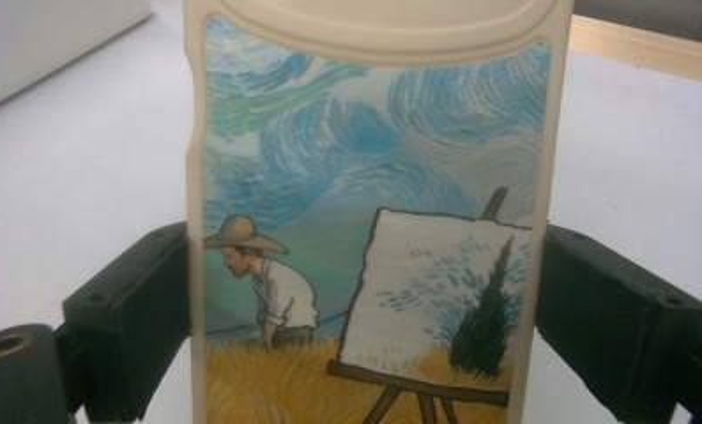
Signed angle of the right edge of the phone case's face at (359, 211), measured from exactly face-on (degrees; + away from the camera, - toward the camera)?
3

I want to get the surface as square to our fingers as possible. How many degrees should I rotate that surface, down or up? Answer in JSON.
{"turn": "down", "degrees": 8}

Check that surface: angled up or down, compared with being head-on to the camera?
Down

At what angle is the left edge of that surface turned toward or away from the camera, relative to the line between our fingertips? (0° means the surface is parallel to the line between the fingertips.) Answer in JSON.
{"direction": "away", "degrees": 3}

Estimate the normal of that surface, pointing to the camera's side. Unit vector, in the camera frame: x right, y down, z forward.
x=0.02, y=0.16, z=-0.99

